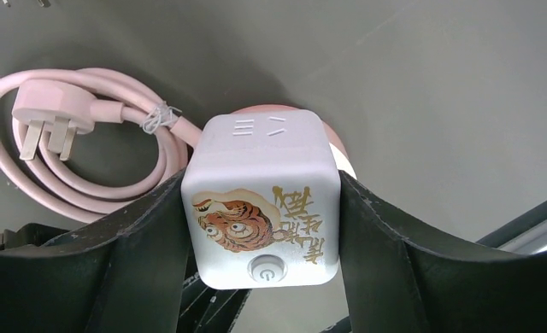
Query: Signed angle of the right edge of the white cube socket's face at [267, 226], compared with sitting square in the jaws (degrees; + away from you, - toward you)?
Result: -2
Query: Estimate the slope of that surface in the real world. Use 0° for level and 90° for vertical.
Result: 5 degrees
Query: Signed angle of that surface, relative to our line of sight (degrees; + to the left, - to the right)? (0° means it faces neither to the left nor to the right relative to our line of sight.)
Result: 3
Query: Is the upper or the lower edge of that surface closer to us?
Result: upper
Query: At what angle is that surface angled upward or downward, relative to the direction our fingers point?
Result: 30 degrees up
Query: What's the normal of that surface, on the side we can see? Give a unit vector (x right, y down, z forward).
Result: (-0.03, 0.44, -0.90)
